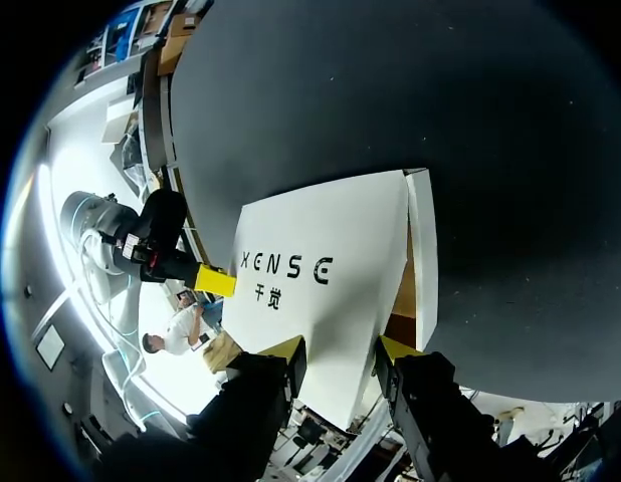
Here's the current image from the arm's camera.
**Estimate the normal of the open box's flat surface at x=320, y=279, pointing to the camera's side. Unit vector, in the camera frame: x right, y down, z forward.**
[-0.74, -0.20, -0.65]

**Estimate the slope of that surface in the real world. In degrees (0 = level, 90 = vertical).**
34 deg.

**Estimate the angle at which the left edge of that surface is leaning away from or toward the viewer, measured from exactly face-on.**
Away from the viewer by 45 deg.

